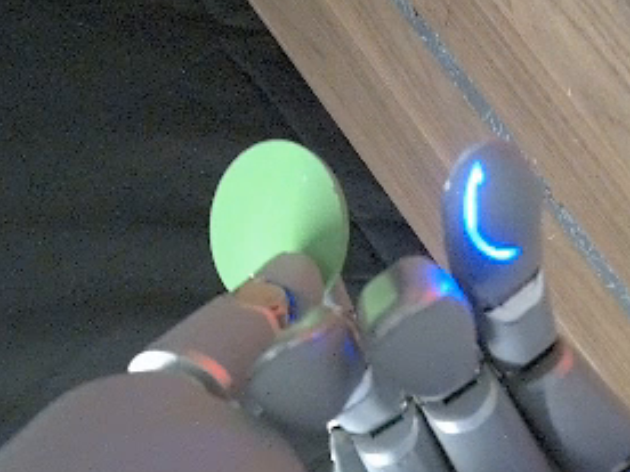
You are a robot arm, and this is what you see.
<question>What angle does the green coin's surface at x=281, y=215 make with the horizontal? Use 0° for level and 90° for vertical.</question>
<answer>72 degrees.</answer>
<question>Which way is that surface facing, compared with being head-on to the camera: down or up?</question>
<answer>Up.</answer>
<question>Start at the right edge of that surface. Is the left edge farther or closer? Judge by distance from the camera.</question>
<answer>Farther.</answer>
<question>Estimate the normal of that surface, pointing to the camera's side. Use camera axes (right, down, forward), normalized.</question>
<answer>(-0.35, -0.25, -0.90)</answer>
